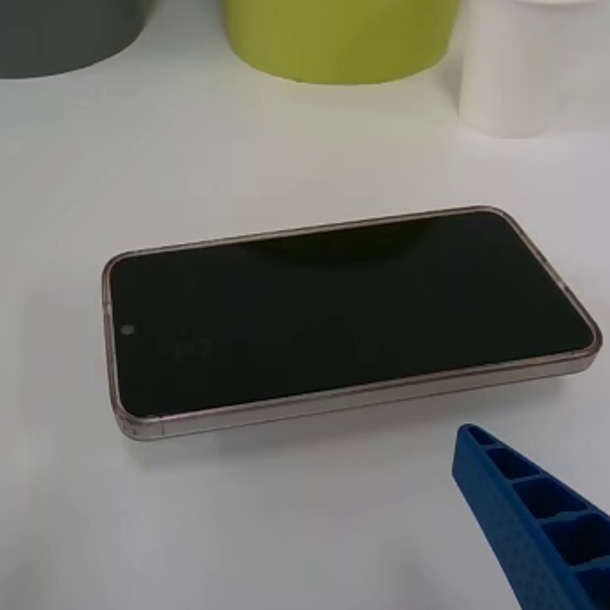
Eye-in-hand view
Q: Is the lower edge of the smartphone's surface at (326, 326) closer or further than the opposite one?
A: Closer.
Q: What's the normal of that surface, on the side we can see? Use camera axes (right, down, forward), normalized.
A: x=0.07, y=-0.69, z=-0.72
